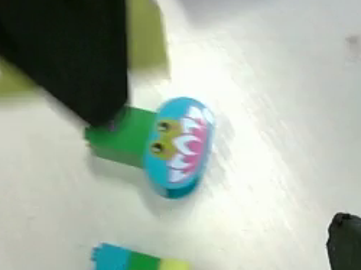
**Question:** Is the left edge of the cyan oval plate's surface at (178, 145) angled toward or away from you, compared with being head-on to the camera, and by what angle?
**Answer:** 0°.

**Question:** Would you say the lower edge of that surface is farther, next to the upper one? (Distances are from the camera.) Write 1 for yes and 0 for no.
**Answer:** 0

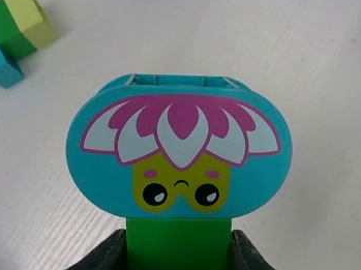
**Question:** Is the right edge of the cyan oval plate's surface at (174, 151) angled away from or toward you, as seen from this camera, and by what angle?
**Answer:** 1° away.

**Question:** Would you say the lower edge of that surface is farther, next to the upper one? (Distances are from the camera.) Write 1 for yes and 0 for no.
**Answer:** 1

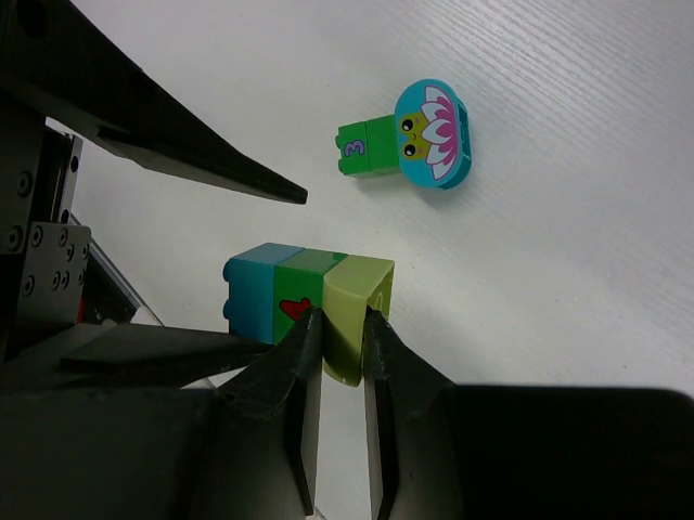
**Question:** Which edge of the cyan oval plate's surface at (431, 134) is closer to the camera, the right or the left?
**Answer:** Right.

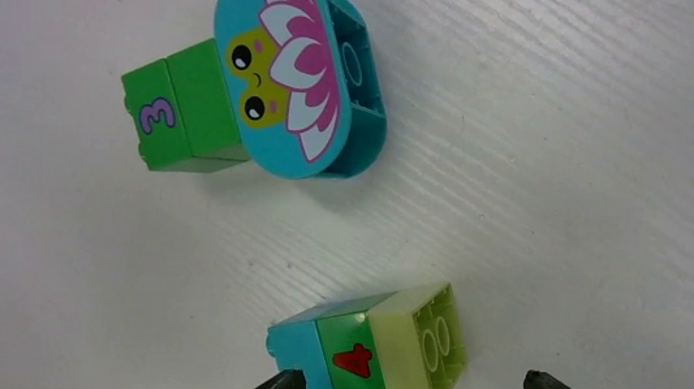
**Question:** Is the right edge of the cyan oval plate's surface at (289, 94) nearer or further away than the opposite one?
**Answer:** Nearer.

